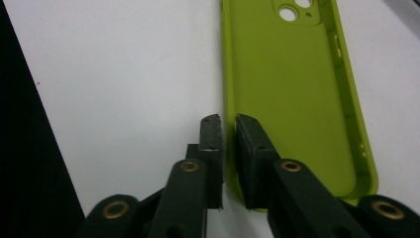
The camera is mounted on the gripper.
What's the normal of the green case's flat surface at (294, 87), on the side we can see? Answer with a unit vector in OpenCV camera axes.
(0.11, -0.25, -0.96)
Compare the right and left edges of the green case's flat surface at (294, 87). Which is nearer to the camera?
the left edge
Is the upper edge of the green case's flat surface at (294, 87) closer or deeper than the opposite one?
deeper
